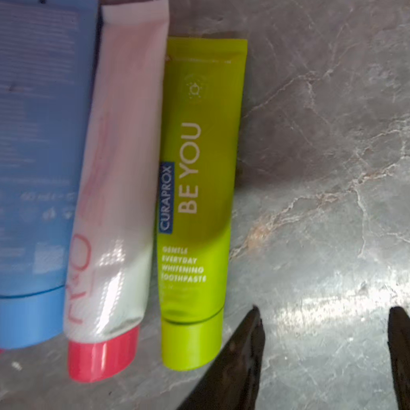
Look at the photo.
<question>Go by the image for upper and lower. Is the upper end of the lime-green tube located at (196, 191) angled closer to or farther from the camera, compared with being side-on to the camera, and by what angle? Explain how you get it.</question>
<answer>Ends: upper (205, 30); lower (187, 370)
Axis, lower to upper (right, down, forward): [0.03, -0.99, -0.11]
Result: closer by 5 degrees</answer>
